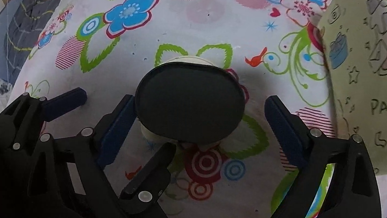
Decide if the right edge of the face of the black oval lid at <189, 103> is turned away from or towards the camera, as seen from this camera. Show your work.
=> Normal (right, down, forward): (-0.13, -0.21, -0.97)
Result: towards the camera
